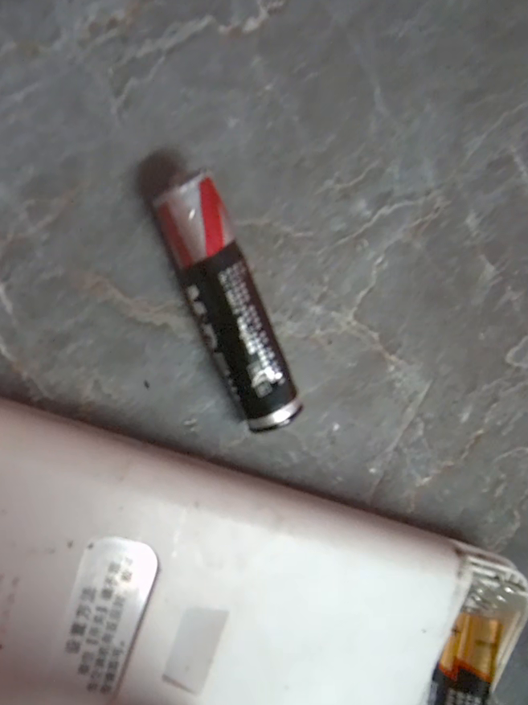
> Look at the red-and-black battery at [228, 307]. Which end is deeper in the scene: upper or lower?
lower
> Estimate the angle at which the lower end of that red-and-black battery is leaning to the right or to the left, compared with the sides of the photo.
22° right
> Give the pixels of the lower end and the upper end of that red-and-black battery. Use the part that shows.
[277, 428] and [176, 180]
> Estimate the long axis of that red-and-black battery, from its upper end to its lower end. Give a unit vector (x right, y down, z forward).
x=0.38, y=0.88, z=0.27
